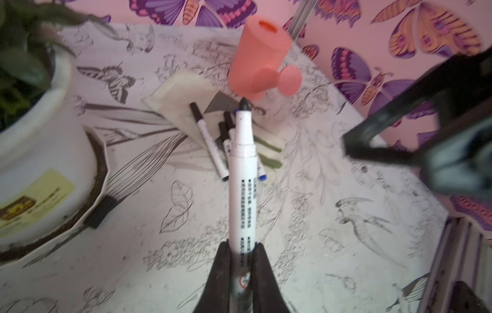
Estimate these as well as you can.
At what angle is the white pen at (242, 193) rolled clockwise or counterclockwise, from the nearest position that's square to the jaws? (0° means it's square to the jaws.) 0 degrees
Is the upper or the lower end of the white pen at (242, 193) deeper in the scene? lower
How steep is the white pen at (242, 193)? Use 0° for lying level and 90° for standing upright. 34 degrees
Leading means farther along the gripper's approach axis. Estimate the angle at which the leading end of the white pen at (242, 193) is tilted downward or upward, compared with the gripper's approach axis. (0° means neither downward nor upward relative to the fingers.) up by 67 degrees
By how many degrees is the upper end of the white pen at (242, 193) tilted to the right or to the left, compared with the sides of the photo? 0 degrees
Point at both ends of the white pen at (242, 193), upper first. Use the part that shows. (243, 98) and (241, 312)
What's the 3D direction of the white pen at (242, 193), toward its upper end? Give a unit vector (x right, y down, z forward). [0.01, -1.00, -0.09]
